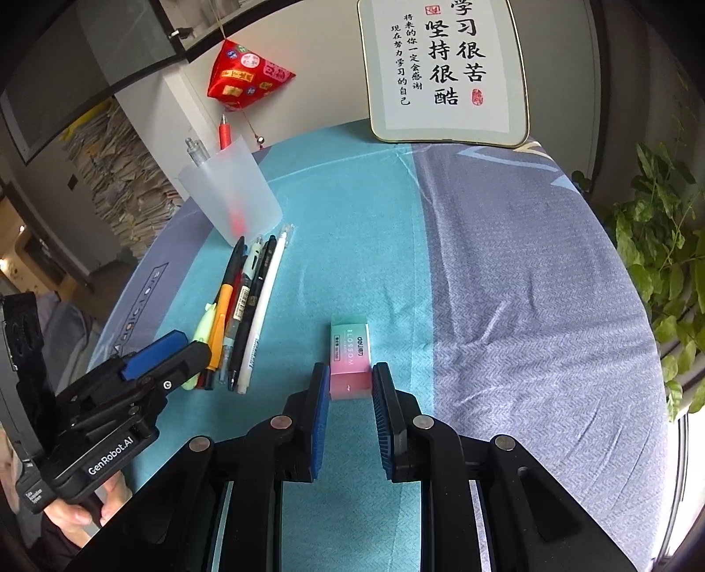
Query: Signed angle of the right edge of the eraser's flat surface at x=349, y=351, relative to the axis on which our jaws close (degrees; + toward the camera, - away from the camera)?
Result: 6
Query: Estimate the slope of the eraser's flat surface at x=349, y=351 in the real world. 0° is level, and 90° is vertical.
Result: 19 degrees
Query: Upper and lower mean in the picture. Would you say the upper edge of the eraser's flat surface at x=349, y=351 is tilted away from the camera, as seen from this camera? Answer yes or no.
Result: Yes
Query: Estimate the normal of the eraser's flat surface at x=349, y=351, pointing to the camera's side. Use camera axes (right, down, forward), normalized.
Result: (-0.10, -0.81, -0.57)
